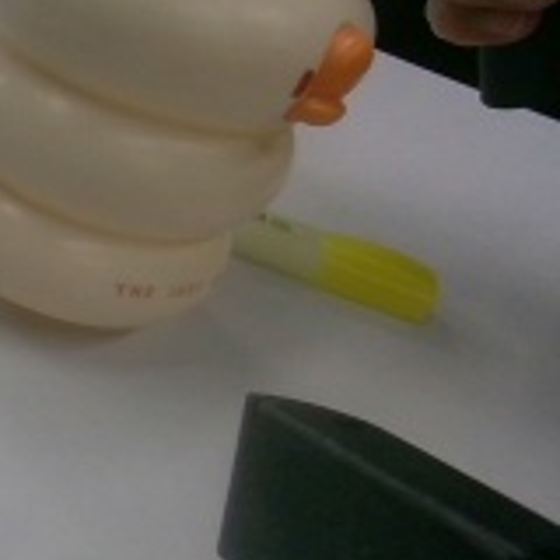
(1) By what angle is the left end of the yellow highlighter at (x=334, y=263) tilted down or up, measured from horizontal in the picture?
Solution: 20° up
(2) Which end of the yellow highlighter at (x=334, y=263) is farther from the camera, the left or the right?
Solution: right
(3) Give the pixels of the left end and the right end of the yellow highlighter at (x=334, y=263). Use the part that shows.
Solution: (x=240, y=228) and (x=439, y=302)
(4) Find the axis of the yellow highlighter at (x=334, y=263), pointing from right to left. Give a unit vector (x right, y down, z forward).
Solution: x=-0.88, y=-0.41, z=-0.23
